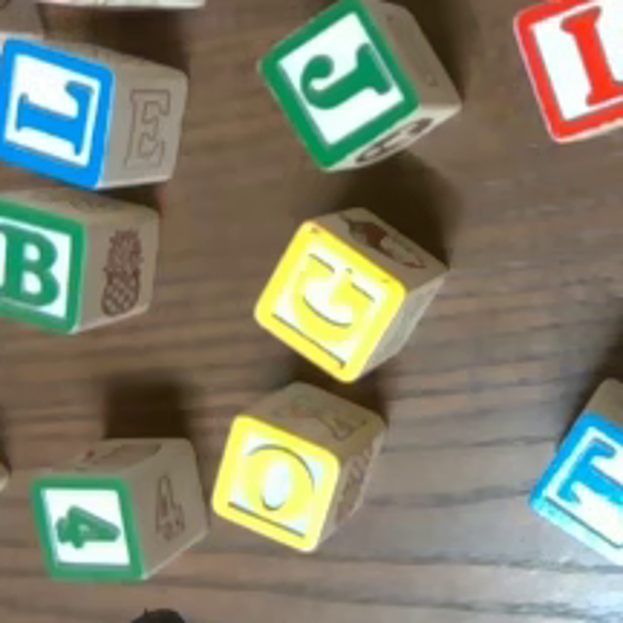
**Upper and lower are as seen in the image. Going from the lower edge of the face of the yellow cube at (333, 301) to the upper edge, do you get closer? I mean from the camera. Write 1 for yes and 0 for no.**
1

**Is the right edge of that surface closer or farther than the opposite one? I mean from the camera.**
Closer

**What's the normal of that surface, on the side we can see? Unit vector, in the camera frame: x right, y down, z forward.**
(-0.45, 0.22, -0.87)

